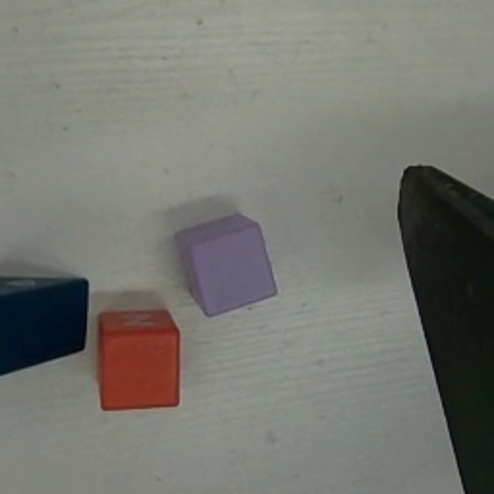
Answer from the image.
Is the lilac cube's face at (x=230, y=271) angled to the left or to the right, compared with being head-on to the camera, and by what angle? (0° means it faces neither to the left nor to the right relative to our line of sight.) 12° right.
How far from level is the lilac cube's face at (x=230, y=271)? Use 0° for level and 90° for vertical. 1°.
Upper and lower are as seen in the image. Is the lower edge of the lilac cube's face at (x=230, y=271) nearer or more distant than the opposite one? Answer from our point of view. More distant.
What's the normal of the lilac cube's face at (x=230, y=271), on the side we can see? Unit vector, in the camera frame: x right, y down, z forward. (0.23, 0.18, -0.96)
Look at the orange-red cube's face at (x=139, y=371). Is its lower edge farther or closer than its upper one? Farther.
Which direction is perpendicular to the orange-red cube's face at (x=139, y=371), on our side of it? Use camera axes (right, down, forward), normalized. (0.22, 0.19, -0.96)
